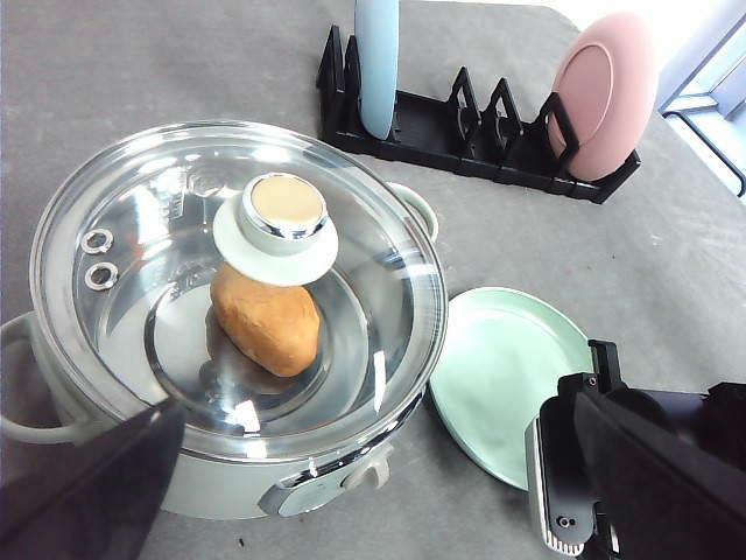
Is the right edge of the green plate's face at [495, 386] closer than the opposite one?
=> no
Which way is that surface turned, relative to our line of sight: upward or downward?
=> up
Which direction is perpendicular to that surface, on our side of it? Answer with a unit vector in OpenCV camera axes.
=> [0.31, -0.57, -0.76]
